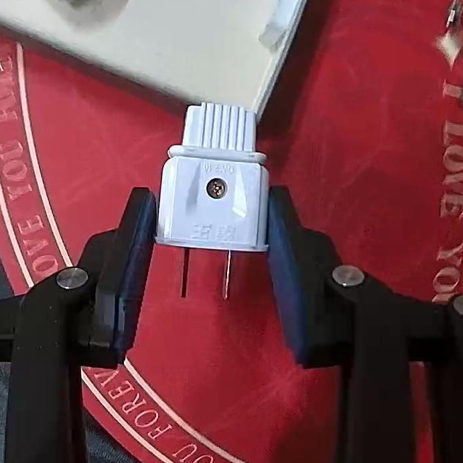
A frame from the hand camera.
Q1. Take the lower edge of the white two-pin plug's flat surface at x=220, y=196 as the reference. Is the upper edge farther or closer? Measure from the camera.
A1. farther

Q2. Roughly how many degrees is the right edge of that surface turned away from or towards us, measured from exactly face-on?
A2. 12° away

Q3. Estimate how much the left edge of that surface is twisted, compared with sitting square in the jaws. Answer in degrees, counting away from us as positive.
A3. -9

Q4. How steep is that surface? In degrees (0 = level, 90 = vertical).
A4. 7°

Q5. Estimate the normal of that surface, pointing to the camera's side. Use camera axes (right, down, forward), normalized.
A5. [0.22, -0.10, -0.97]

